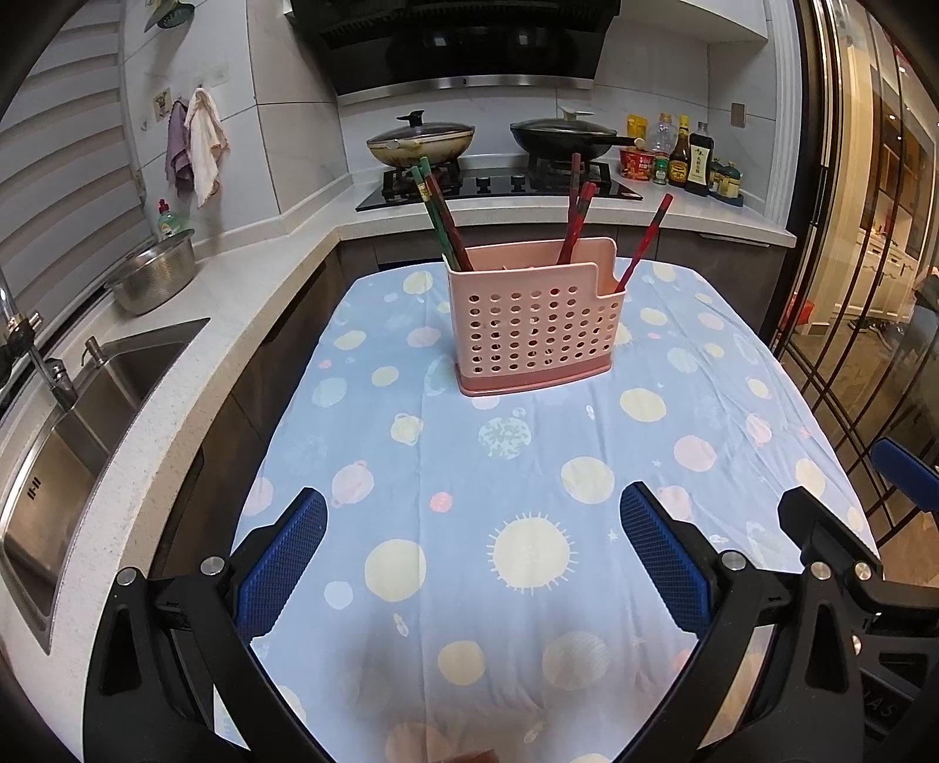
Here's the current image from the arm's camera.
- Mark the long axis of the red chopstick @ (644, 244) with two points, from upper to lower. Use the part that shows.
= (671, 194) and (616, 293)
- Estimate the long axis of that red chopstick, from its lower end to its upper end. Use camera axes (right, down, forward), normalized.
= [0.41, -0.78, -0.47]
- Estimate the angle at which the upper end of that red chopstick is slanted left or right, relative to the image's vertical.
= right by 29°
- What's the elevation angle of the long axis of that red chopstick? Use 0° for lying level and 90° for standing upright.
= 60°
